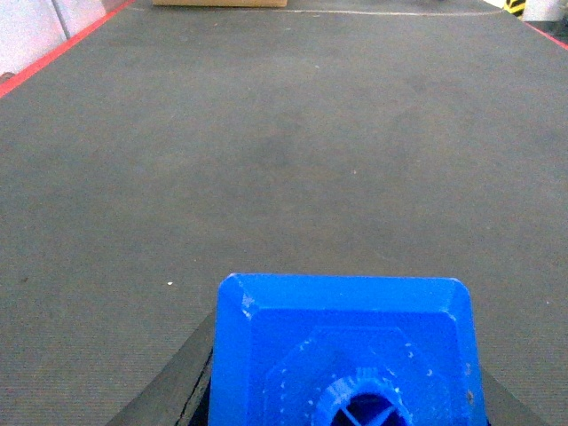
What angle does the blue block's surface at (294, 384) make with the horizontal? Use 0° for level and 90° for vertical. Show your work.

Normal (right, down, forward): (0.02, -0.22, -0.97)
Up: (-0.01, -0.75, -0.66)
Result: 36°.

